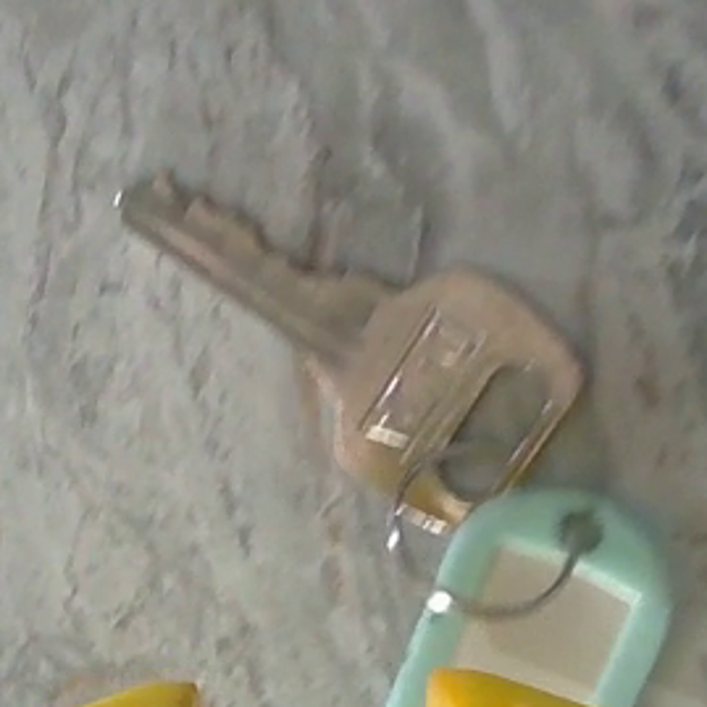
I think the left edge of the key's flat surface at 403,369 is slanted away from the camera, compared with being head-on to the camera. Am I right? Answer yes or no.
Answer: Yes.
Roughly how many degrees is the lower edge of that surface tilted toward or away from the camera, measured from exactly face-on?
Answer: 10° away.
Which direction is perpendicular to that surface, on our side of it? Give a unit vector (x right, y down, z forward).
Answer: [-0.34, 0.15, -0.93]
